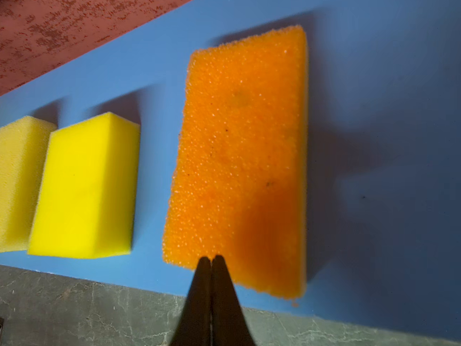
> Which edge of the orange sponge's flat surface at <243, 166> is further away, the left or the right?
left
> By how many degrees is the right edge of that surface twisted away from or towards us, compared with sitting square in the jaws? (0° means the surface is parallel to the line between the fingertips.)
towards by 30 degrees
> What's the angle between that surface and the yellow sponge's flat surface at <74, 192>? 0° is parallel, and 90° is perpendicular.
2 degrees
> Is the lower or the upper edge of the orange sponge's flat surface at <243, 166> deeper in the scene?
upper
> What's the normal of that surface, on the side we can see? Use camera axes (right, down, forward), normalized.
(-0.40, -0.17, -0.90)
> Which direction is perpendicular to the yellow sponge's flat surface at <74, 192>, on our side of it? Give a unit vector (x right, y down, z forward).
(-0.37, -0.17, -0.91)
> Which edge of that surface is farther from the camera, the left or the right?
left
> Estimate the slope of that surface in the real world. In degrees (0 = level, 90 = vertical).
2 degrees
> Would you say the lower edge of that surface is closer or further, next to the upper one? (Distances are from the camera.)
closer
